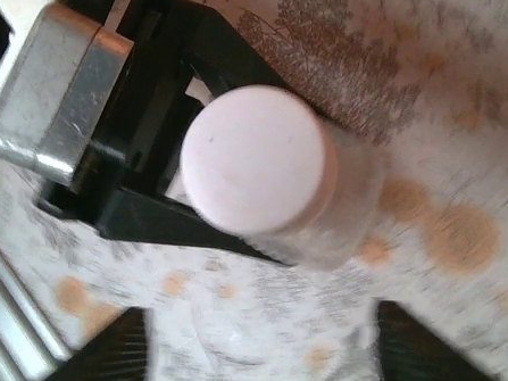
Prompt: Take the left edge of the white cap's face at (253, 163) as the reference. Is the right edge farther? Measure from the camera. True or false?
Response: False

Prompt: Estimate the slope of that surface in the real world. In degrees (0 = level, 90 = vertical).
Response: 4 degrees

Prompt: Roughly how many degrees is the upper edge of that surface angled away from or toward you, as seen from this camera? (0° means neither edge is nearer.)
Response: Away by 8 degrees

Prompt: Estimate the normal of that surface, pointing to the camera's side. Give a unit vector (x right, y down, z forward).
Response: (-0.21, -0.07, -0.97)

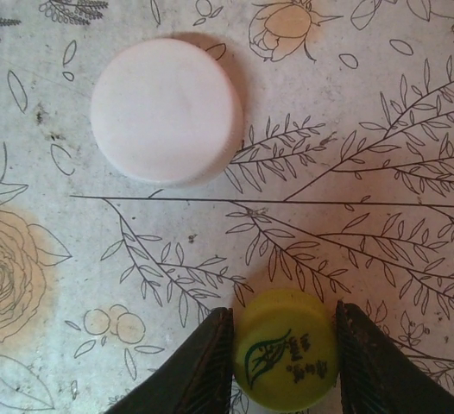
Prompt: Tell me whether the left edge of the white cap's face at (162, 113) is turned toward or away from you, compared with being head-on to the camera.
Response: Away

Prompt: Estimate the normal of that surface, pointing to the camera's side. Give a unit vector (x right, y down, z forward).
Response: (-0.18, 0.00, -0.98)

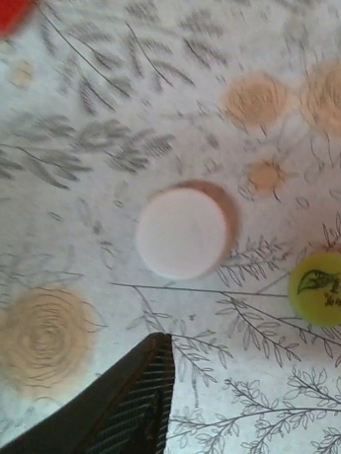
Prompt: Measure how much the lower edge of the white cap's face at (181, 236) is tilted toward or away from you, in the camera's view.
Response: Toward by 10 degrees

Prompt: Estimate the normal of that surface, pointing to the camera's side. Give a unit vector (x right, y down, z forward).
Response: (-0.26, -0.19, -0.95)

